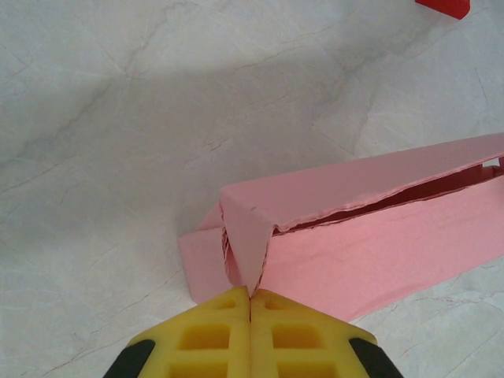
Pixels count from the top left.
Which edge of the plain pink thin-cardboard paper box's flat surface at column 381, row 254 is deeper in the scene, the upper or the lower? lower
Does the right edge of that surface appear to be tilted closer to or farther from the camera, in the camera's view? farther
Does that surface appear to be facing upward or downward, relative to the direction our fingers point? up
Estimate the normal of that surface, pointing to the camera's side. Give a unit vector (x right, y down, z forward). (0.38, 0.26, -0.89)
